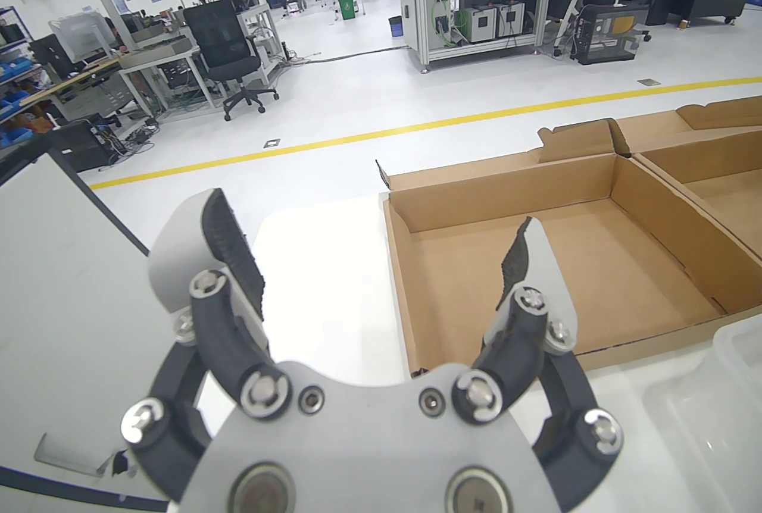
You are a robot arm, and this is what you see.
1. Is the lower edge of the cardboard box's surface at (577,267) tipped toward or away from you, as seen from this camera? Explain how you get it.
Normal (right, down, forward): [-0.15, -0.63, -0.76]
Result: Toward
